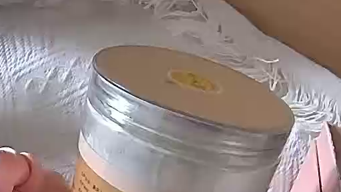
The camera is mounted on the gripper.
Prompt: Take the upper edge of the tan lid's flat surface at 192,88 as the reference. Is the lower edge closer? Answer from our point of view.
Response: Yes.

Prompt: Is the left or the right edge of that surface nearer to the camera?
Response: The left edge.

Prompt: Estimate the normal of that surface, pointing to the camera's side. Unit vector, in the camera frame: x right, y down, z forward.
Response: (0.24, -0.90, -0.37)

